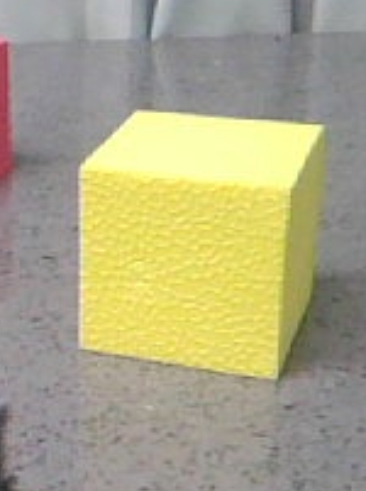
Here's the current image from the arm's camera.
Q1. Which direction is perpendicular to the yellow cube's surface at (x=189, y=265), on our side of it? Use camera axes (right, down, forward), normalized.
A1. (-0.25, 0.36, -0.90)

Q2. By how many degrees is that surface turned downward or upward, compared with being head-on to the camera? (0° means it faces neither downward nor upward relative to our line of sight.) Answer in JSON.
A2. {"direction": "down", "degrees": 23}

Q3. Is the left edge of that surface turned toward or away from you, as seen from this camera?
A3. Away.

